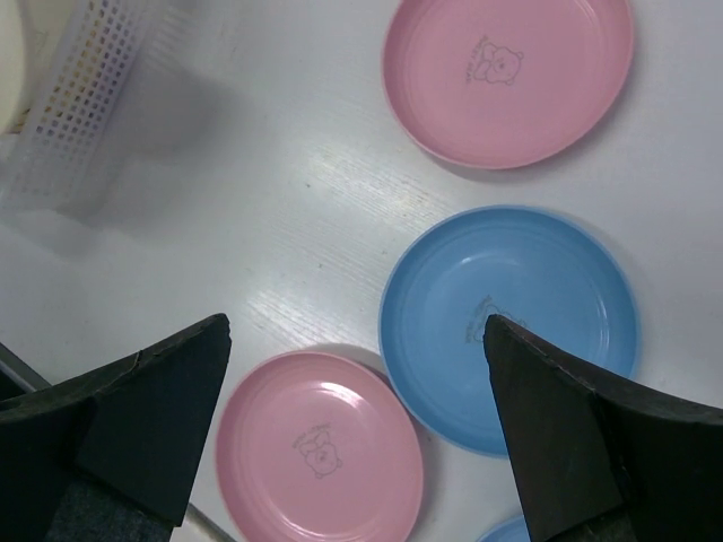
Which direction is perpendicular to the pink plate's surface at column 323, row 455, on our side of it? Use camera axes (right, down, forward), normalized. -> x=-0.31, y=-0.05, z=-0.95
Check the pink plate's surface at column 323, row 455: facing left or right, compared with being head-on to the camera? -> left
